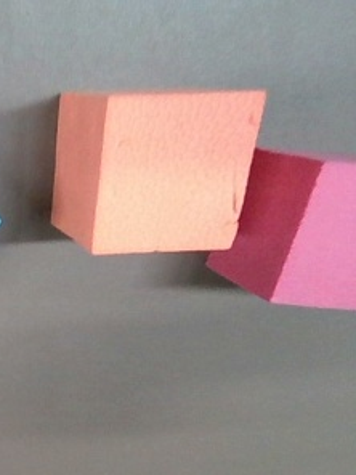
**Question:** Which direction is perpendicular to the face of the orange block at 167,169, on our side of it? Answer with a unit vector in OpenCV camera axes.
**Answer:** [0.40, 0.26, -0.88]

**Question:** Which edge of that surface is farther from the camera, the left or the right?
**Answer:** The right edge.

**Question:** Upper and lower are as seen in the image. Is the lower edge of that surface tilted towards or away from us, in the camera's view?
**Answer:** Away from us.

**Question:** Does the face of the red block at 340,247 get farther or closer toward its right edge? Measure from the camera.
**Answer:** Farther.

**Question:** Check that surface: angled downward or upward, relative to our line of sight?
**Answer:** Downward.

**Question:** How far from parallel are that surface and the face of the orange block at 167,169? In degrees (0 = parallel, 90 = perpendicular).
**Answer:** 0°.

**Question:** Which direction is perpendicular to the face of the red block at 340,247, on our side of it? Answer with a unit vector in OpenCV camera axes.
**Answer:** [0.40, 0.26, -0.88]

